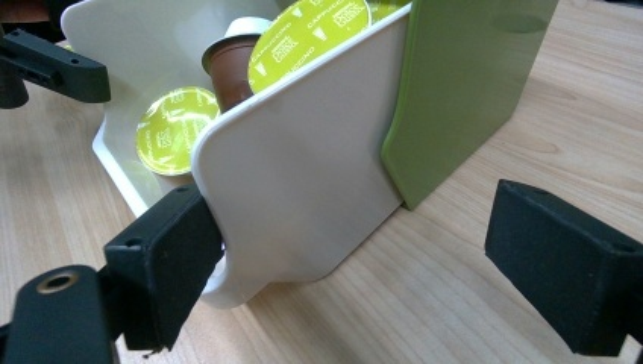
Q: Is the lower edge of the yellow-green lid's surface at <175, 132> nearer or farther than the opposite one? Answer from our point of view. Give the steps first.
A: Normal (right, down, forward): (-0.07, -0.35, -0.93)
Result: nearer
